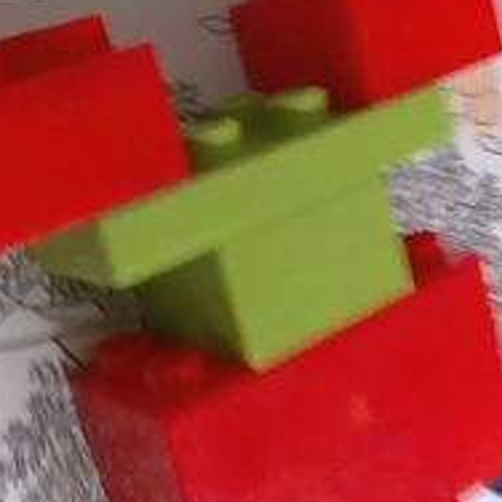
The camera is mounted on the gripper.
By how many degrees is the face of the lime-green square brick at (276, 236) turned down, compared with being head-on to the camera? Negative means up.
7
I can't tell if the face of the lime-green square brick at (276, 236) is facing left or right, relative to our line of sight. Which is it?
right
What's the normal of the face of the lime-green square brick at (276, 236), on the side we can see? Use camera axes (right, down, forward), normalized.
[0.55, 0.12, -0.83]
